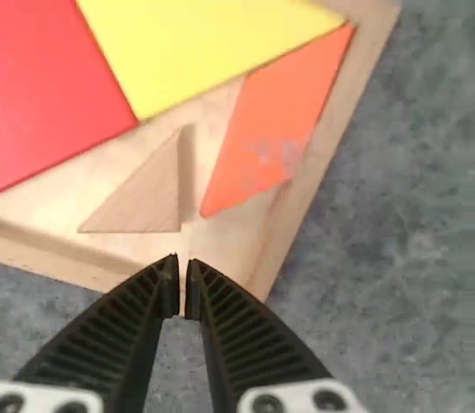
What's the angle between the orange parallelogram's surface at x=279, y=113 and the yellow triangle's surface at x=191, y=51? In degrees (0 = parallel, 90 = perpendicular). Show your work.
Normal (right, down, forward): [0.11, 0.34, -0.93]
Other normal: [0.16, 0.32, -0.93]
Result: 3 degrees
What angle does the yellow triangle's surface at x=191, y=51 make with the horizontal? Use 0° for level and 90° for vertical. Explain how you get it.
Normal (right, down, forward): [0.16, 0.32, -0.93]
Up: [0.14, 0.29, -0.95]
Result: 2 degrees
